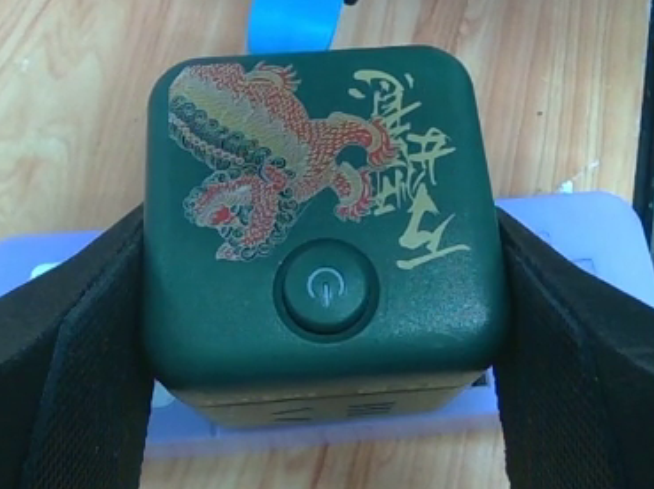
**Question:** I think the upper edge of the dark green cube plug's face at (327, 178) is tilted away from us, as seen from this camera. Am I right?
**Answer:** yes

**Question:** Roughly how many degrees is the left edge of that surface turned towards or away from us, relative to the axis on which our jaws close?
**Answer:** towards by 1°

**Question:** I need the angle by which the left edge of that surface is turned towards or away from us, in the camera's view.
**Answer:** 0°

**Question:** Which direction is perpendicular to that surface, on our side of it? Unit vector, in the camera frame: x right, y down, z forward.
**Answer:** [0.01, -0.27, -0.96]

